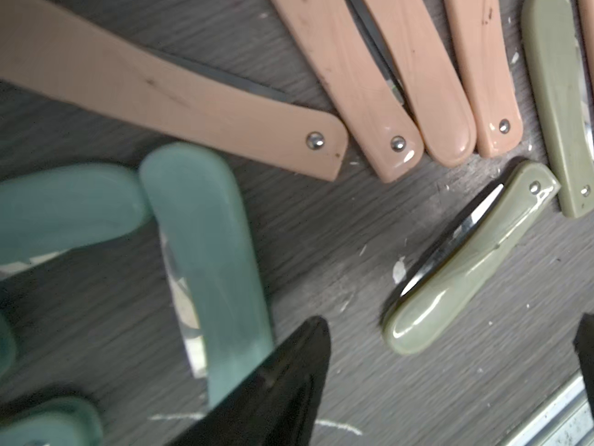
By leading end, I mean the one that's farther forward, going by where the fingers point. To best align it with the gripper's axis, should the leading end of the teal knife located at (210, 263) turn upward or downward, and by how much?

turn it down by 75 degrees

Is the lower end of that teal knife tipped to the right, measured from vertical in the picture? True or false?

true

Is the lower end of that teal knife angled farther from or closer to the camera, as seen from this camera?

farther

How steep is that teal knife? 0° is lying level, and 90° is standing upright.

1 degree

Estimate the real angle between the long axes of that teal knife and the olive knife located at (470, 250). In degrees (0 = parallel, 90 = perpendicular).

51 degrees

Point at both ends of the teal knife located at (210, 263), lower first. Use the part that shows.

(238, 392) and (183, 142)

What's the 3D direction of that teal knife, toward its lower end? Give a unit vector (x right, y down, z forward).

(0.18, 0.93, 0.32)

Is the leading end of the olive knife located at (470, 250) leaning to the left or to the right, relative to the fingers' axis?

right

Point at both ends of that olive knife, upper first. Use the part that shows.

(543, 163) and (389, 346)

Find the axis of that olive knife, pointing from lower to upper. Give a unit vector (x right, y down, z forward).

(0.65, -0.70, -0.29)

